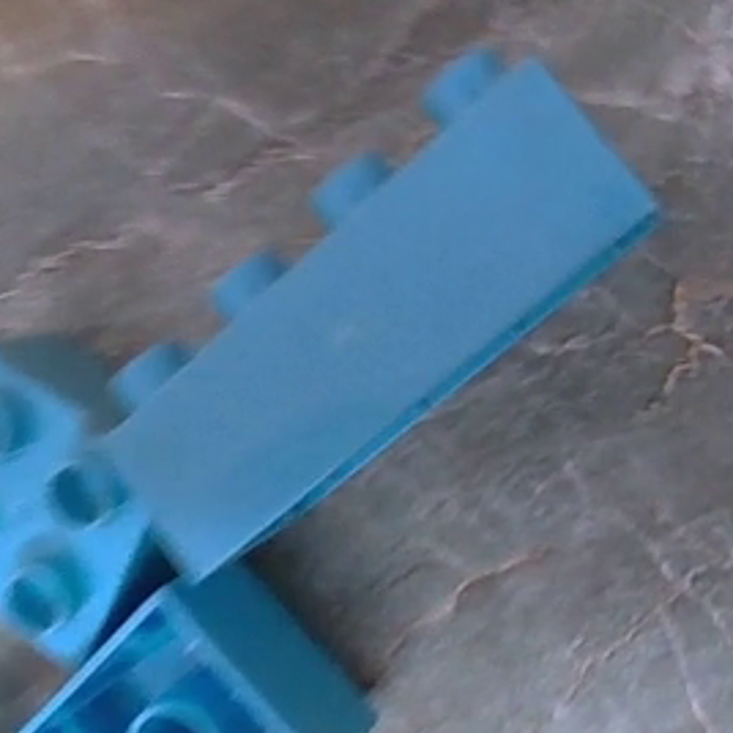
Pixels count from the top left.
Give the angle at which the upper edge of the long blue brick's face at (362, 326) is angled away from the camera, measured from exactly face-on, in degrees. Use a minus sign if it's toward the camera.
-3
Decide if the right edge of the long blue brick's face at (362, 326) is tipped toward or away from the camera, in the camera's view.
Toward the camera
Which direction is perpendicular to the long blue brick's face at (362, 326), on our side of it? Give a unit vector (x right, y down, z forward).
x=-0.33, y=0.09, z=-0.94
